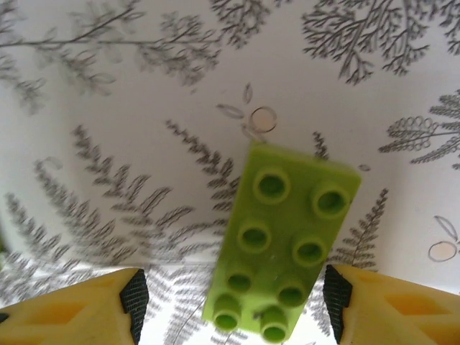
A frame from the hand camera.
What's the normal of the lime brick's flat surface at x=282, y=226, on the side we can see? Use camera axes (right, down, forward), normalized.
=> [-0.09, 0.31, -0.95]
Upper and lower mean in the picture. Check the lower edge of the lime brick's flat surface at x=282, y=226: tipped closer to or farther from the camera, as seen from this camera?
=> farther
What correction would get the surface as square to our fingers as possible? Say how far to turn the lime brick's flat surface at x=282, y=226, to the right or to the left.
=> turn it 5 degrees right
